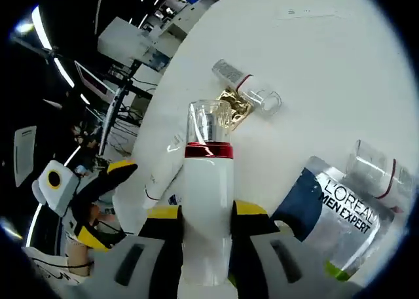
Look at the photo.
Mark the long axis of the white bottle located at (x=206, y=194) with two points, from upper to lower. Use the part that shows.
(x=207, y=100) and (x=205, y=285)
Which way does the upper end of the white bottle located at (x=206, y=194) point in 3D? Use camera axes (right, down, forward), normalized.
[0.01, -0.99, 0.15]
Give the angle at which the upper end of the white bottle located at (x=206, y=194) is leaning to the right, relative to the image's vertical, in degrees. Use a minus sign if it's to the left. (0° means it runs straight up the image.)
0
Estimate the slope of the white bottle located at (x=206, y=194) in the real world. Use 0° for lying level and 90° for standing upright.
9 degrees.
